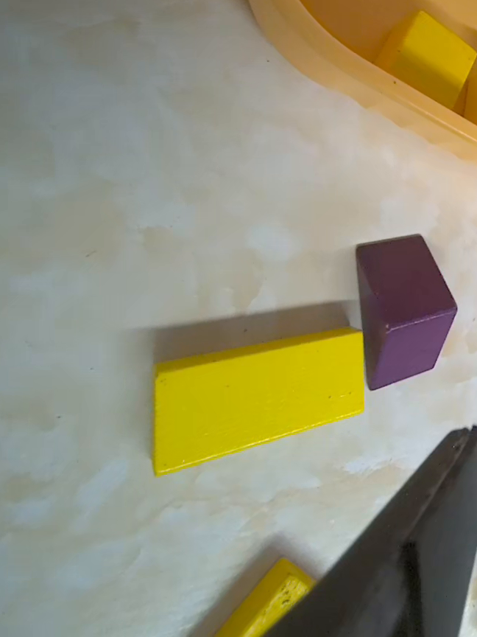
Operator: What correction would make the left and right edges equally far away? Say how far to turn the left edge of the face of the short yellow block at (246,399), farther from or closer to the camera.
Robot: turn it farther from the camera by 11 deg
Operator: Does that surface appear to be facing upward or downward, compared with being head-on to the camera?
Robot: down
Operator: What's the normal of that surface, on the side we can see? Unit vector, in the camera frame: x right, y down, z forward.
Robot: (0.15, 0.15, -0.98)
